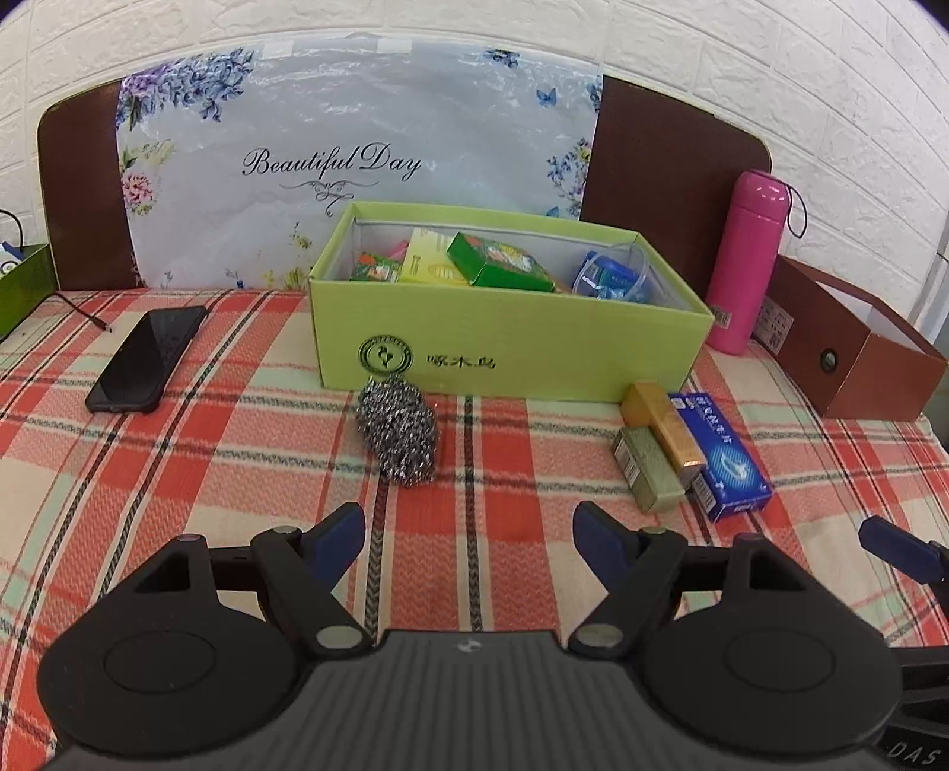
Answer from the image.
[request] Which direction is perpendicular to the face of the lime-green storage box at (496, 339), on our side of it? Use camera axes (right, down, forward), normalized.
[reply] x=0.07, y=0.67, z=-0.74
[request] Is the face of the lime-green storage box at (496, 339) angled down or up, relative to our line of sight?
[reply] Down
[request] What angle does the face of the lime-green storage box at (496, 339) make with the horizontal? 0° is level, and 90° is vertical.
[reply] 88°
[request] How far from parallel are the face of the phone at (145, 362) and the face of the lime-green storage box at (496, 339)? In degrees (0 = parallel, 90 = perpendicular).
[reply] 88°
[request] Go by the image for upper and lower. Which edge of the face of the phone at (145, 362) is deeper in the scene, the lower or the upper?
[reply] The upper edge
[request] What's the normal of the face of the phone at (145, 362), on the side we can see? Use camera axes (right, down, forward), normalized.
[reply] x=0.13, y=-0.77, z=-0.63
